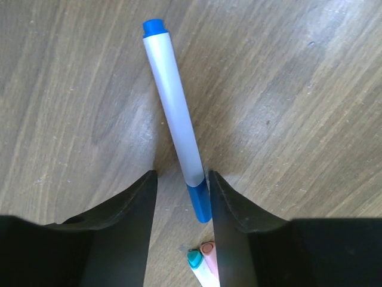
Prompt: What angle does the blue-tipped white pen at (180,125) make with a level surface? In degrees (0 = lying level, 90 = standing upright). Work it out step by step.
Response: Ends: upper (151,19); lower (207,222)
Axis, lower to upper (right, down, forward): (-0.24, -0.89, -0.38)
Up: (-0.05, 0.41, -0.91)
Result: 0°

